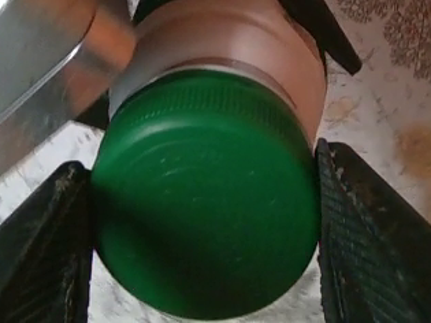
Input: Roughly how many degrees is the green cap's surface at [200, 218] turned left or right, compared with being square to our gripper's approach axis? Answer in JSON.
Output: {"direction": "left", "degrees": 4}
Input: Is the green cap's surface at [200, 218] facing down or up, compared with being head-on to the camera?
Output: down
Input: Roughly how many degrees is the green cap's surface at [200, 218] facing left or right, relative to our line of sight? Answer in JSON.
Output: {"direction": "left", "degrees": 4}
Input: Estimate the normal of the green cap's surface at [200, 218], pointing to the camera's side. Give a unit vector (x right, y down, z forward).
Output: (-0.03, 0.54, -0.84)
